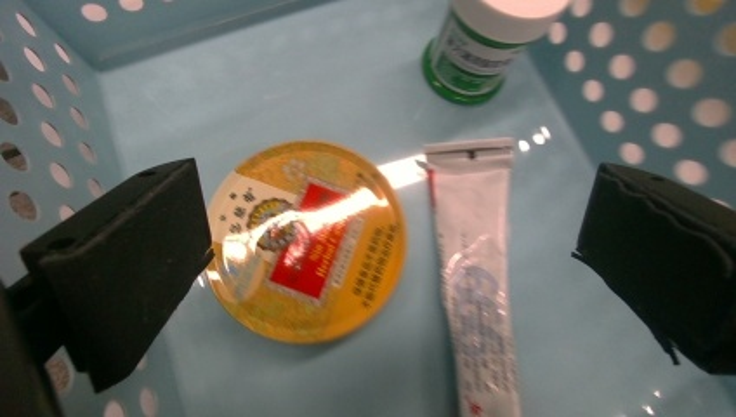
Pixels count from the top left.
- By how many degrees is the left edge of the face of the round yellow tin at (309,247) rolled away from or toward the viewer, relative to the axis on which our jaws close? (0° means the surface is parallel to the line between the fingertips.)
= 3 deg toward.
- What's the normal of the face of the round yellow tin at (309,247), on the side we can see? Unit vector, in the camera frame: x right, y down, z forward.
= x=0.06, y=-0.23, z=-0.97
